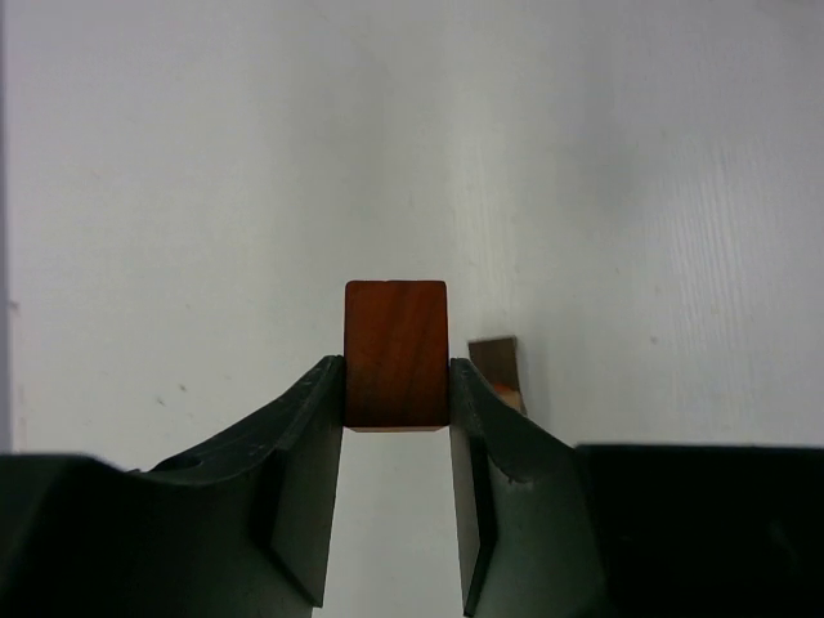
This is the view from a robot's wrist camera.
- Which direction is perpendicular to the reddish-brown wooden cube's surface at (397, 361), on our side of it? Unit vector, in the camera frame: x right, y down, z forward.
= x=0.02, y=-0.22, z=-0.97
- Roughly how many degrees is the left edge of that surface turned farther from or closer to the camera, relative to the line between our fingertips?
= 1° closer to the camera
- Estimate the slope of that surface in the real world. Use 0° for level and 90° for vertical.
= 21°
